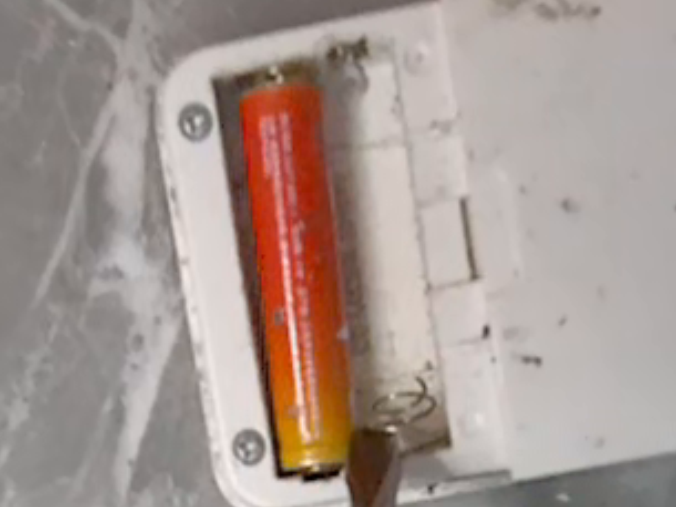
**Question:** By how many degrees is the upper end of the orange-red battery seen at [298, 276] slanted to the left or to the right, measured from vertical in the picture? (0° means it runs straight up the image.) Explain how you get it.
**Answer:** Ends: upper [273, 65]; lower [322, 476]
Result: 7° to the left

